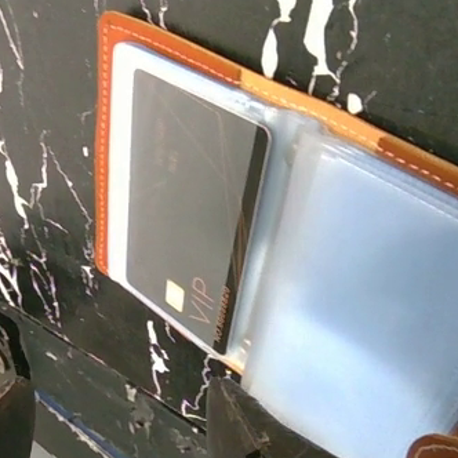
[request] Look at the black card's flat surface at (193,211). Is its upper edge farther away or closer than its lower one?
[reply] closer
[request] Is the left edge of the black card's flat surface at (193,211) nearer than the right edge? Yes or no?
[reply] no
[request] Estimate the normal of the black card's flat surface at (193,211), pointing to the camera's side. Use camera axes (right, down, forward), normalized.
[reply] [-0.66, 0.34, -0.67]
